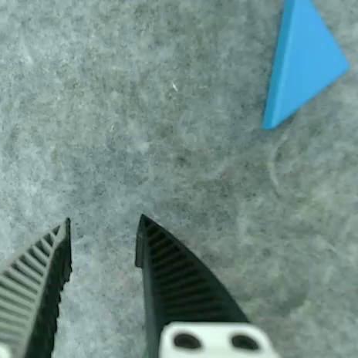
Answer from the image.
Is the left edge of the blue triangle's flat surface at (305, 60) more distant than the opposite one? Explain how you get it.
Normal (right, down, forward): (0.22, 0.17, -0.96)
Result: no

